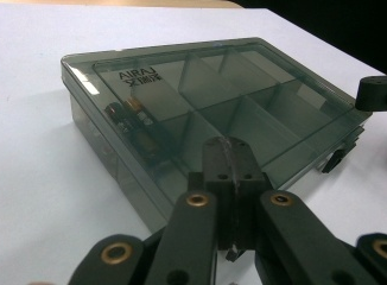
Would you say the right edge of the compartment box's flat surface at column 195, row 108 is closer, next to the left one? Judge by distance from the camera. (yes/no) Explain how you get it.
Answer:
Normal (right, down, forward): (0.24, -0.72, -0.65)
Result: no
